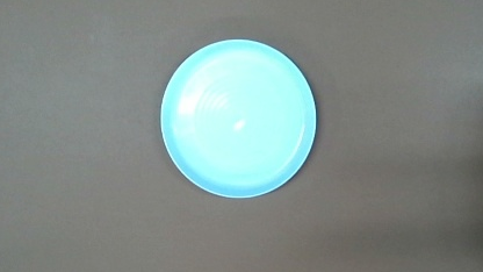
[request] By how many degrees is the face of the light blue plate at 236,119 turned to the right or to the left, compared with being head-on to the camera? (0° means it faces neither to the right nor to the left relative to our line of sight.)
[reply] 6 degrees left.
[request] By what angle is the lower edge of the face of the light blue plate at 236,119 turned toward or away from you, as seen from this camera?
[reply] 0 degrees.
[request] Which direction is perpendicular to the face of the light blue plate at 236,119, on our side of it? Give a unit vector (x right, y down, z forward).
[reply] (-0.10, 0.04, -0.99)
